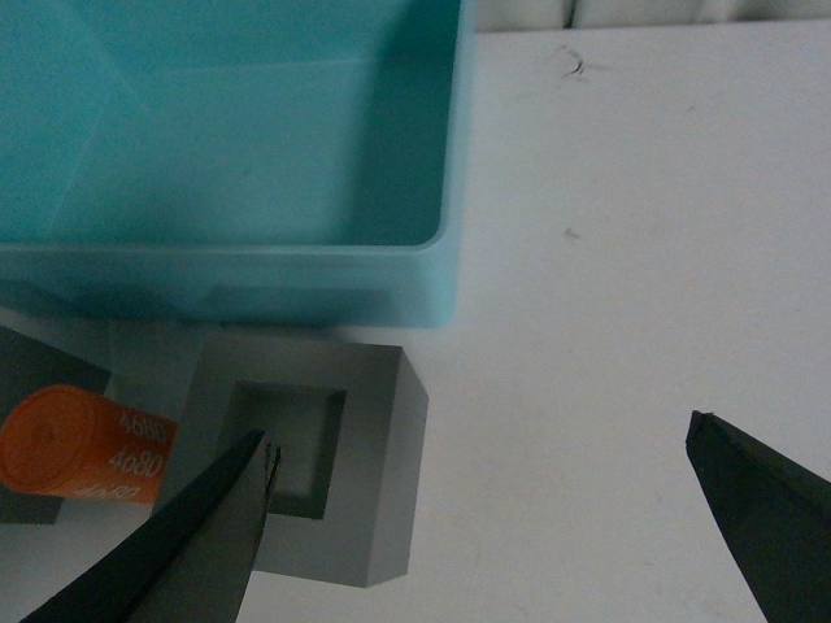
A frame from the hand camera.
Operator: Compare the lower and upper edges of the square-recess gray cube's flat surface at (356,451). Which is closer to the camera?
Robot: the lower edge
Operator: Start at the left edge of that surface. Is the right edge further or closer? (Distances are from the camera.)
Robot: closer
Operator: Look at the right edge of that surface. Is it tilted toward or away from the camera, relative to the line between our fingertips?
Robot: toward the camera
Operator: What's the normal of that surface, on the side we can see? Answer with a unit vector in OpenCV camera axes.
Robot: [-0.20, -0.43, -0.88]
